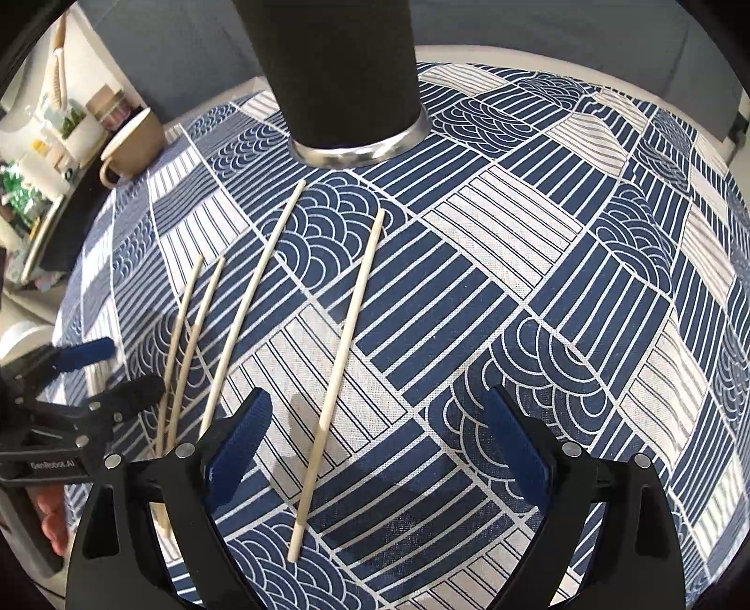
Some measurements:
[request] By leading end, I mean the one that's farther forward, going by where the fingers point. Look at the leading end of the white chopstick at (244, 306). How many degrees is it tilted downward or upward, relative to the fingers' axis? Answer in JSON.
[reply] {"direction": "up", "degrees": 57}
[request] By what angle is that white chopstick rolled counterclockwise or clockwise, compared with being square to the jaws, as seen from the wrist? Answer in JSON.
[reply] {"direction": "CW", "degrees": 18}
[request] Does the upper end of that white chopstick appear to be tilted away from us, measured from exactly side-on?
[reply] yes
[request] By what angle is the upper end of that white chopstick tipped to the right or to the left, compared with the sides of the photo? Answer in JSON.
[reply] {"direction": "right", "degrees": 21}
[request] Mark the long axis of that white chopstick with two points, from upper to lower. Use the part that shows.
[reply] (304, 180) and (202, 438)
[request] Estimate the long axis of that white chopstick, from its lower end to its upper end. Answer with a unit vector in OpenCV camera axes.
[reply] x=0.26, y=-0.91, z=0.33
